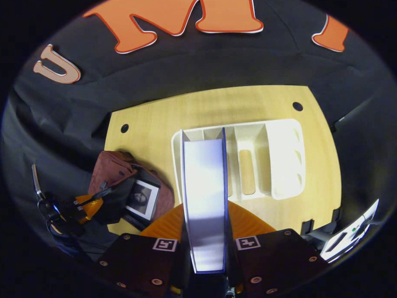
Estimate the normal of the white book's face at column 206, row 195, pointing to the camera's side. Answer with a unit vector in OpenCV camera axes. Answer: [-0.04, -0.13, -0.99]
